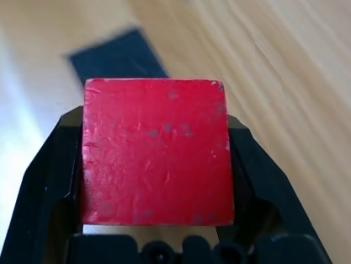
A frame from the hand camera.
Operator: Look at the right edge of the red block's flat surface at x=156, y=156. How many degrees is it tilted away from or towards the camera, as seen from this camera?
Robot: 6 degrees away
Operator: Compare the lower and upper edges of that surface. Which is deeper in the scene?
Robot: upper
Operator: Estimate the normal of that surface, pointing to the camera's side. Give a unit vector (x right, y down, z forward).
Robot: [0.15, -0.22, -0.96]
